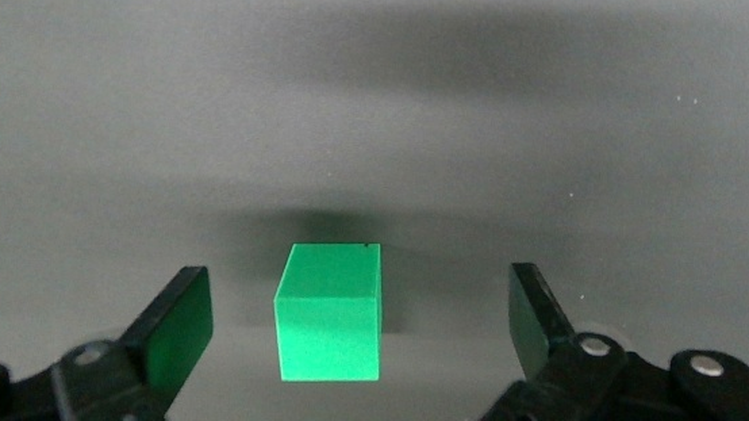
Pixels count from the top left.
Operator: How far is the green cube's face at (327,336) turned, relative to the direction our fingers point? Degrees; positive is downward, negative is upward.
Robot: 8
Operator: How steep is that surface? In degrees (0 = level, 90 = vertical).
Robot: 3°
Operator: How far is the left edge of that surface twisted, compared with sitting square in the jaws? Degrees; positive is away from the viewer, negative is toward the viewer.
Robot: 0
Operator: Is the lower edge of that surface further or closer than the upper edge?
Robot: Further
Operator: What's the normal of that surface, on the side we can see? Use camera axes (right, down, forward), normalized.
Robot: (-0.04, 0.42, -0.91)
